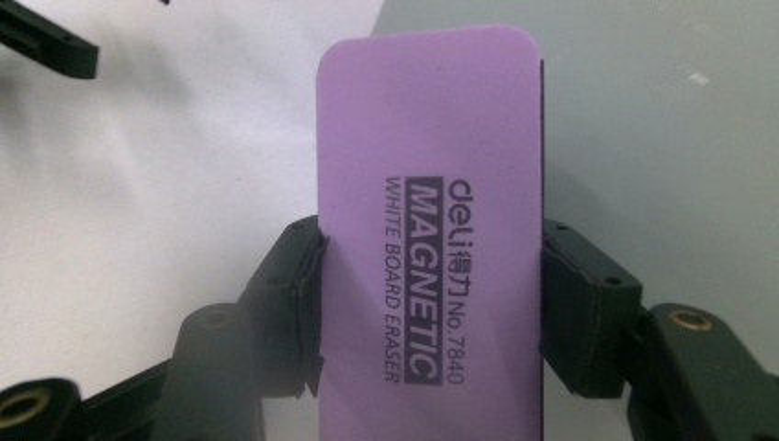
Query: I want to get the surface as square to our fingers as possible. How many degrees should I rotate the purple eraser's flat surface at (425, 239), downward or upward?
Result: Turn it 22° down.
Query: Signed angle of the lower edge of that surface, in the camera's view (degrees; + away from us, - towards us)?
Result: -1
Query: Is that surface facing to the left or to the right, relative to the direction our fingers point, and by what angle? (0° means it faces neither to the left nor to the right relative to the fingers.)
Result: 10° left.
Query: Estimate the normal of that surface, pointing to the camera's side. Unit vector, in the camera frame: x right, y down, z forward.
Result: [-0.16, -0.06, -0.99]
